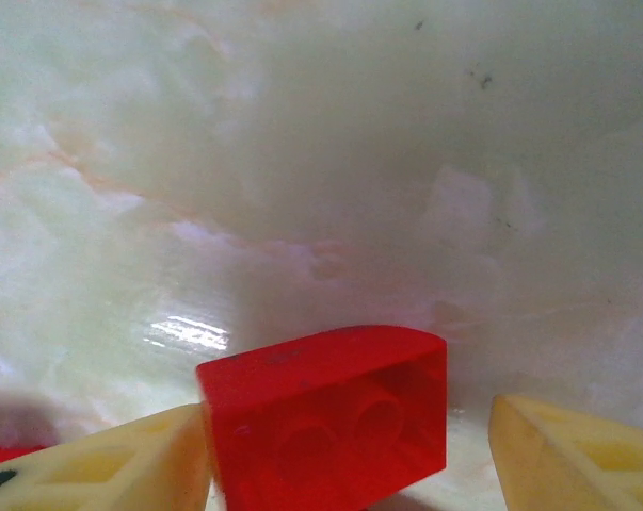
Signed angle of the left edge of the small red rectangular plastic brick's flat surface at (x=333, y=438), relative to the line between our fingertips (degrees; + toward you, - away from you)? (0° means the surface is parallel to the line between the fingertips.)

21

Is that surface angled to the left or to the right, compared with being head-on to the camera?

right

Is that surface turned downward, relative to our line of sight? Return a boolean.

true

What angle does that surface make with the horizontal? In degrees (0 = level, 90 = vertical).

30 degrees

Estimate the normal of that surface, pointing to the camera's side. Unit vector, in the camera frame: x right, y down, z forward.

x=0.31, y=0.16, z=-0.94

